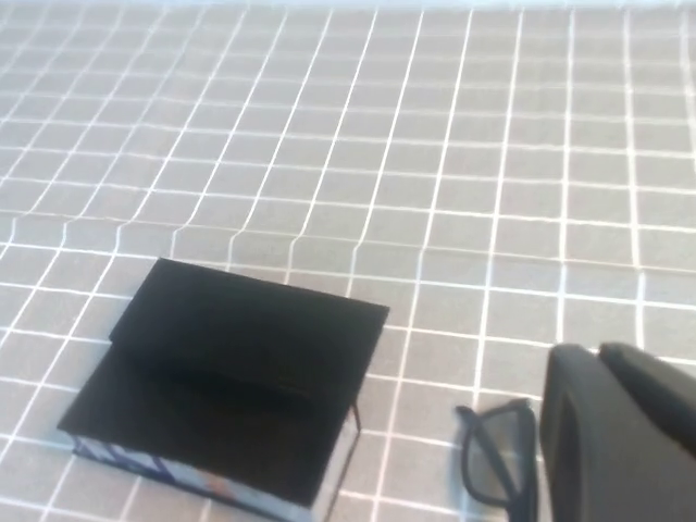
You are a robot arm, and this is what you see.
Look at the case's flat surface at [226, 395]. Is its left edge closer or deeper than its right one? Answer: Deeper.
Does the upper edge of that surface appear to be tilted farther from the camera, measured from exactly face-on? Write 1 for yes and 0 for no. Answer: 1
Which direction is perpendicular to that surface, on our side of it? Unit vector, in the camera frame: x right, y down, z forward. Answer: [-0.11, -0.61, -0.78]
